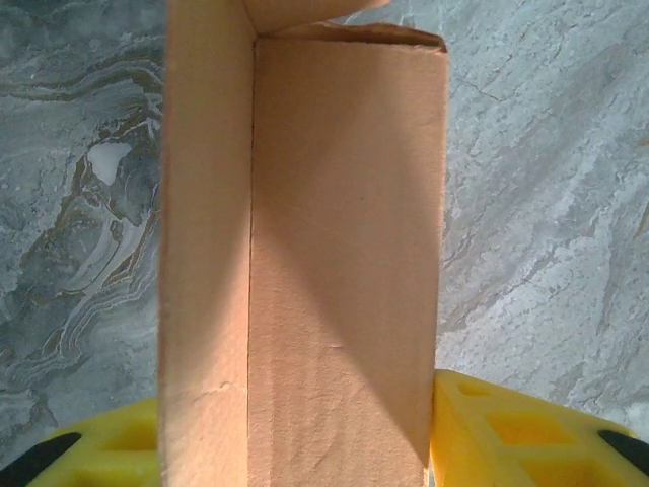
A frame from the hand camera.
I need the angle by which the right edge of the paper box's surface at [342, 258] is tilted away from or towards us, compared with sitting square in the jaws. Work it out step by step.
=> Normal (right, down, forward): x=-0.02, y=0.05, z=-1.00
Line between the fingertips: x=1.00, y=0.00, z=-0.03
Result: 0 degrees
